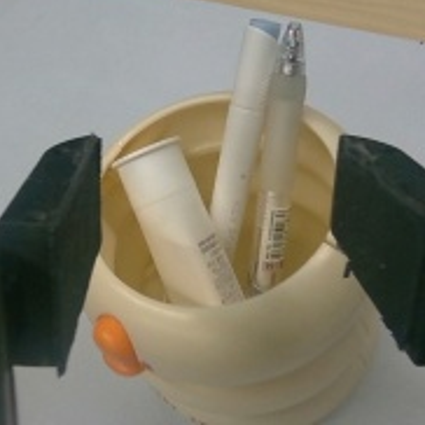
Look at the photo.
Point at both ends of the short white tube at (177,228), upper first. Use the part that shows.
(144,147) and (211,313)
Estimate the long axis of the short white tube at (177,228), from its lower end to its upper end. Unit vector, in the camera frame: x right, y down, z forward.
(-0.38, -0.92, -0.04)
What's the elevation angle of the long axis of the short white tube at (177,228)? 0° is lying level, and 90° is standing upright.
37°
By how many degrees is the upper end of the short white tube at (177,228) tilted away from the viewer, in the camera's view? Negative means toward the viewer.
-2
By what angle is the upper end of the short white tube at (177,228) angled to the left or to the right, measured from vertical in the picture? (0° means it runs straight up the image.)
Left by 22°
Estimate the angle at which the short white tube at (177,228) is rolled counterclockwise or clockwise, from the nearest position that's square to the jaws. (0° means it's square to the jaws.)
CCW by 24°
